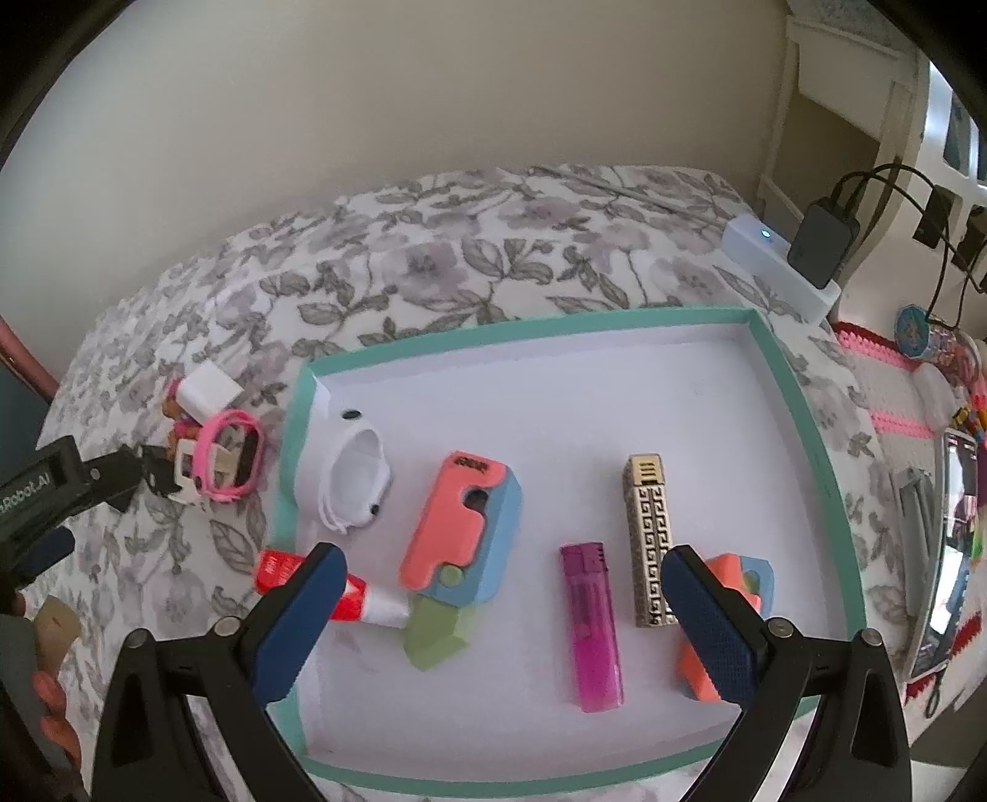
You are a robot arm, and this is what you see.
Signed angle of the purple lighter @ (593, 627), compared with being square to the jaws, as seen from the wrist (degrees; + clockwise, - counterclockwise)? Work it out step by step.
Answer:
Ends: upper (583, 542); lower (599, 712)
Axis, lower to upper (right, down, forward): [-0.06, -0.86, 0.51]
Fingers: [0.02, -0.17, 0.99]
Result: -5
